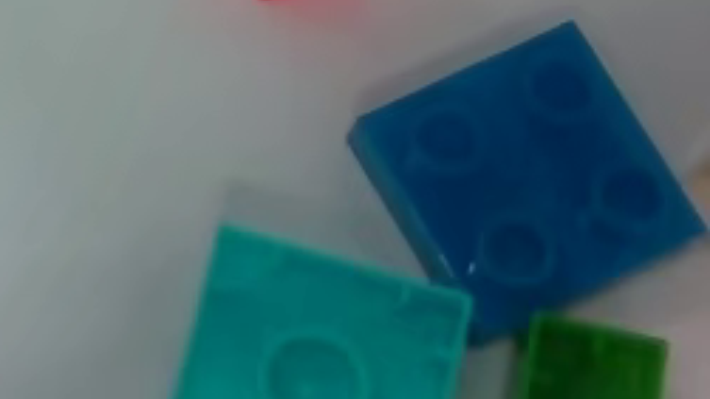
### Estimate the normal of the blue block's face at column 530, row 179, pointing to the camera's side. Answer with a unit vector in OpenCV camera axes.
x=0.16, y=-0.22, z=-0.96

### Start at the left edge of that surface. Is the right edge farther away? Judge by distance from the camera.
Yes.

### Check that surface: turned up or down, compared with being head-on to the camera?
Up.

